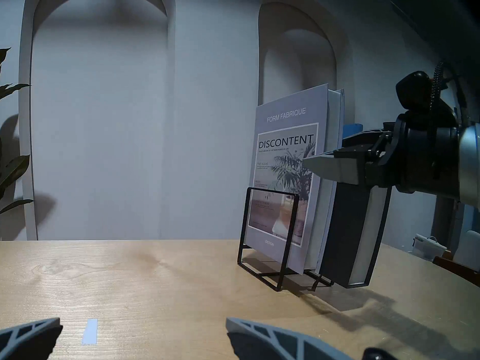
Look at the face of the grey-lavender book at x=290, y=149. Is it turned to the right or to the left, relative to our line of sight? Left.
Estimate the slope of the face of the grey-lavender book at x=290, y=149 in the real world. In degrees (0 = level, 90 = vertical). 90 deg.
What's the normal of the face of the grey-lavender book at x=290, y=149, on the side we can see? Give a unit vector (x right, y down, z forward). x=-0.86, y=-0.07, z=-0.50
